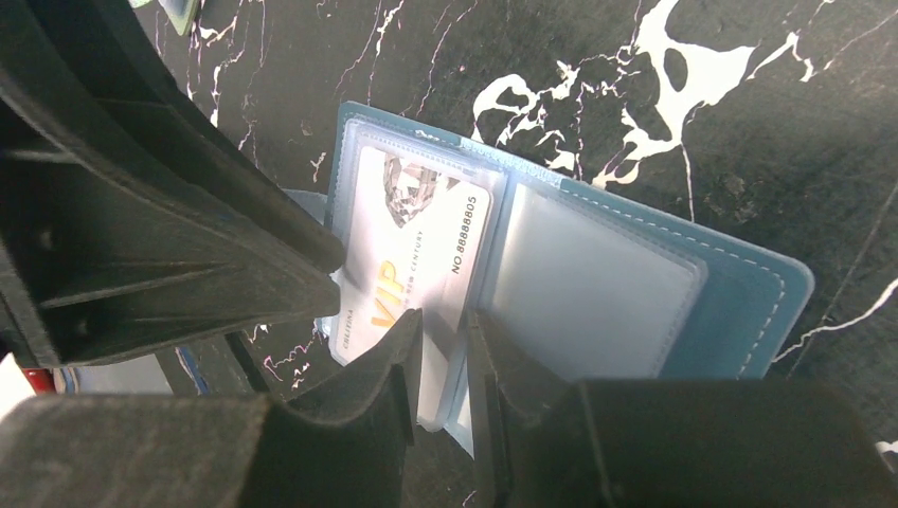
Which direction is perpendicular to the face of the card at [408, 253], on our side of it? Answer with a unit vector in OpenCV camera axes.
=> x=-0.61, y=0.15, z=-0.78
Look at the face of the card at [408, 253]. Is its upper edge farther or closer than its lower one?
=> Closer
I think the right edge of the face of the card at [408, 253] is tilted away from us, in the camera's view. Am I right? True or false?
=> False
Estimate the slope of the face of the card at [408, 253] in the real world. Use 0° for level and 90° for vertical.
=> 2 degrees
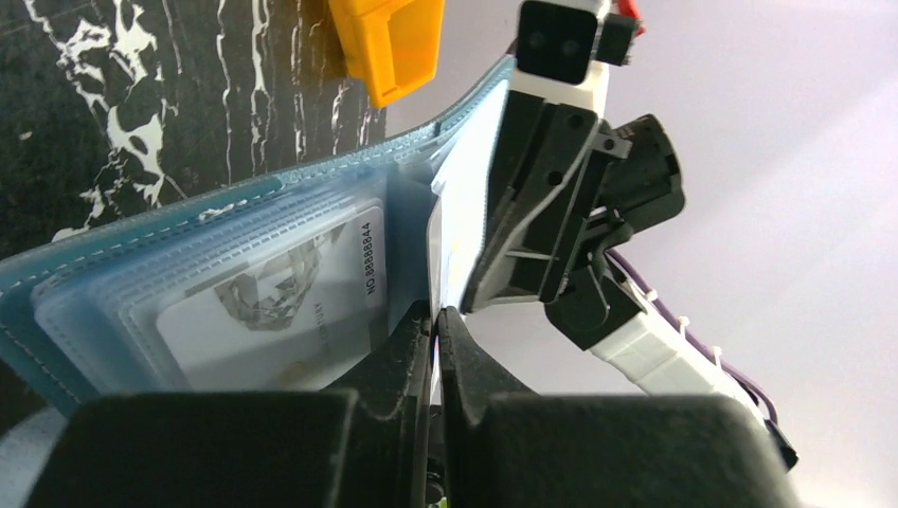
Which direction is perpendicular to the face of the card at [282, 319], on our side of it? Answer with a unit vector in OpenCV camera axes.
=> x=0.71, y=0.45, z=-0.54
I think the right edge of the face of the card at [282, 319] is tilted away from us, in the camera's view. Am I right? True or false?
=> True
